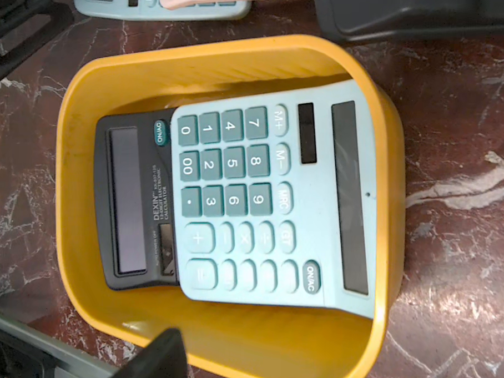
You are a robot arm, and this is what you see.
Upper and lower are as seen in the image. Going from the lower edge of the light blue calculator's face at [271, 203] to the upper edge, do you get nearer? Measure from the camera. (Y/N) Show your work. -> Normal (right, down, forward): [-0.55, 0.10, -0.83]
Result: Y
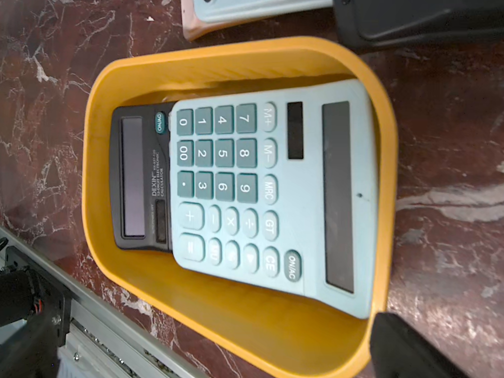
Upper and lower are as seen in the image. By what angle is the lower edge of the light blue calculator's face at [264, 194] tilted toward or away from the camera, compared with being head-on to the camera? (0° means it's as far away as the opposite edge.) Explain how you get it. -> Normal (right, down, forward): [-0.43, 0.11, -0.90]
Result: Away by 8°.
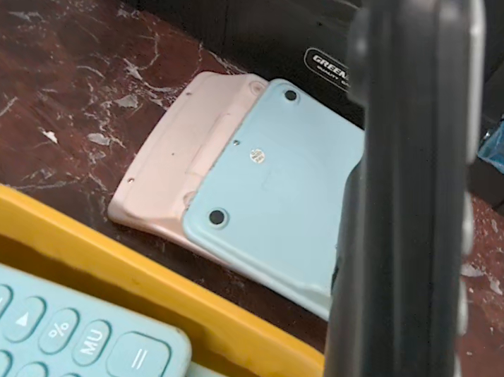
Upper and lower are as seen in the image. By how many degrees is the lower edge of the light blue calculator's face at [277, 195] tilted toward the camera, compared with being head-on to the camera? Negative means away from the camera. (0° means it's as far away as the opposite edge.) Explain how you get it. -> Normal (right, down, forward): [0.11, -0.43, -0.90]
Result: 25
